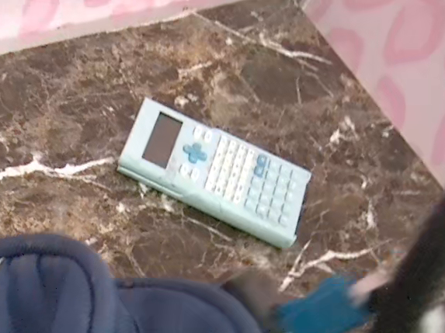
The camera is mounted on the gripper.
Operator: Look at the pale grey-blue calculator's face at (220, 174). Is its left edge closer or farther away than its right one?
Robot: Closer.
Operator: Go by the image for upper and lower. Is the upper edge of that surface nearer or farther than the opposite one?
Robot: Farther.
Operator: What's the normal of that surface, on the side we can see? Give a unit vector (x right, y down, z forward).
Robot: (0.43, -0.67, -0.60)
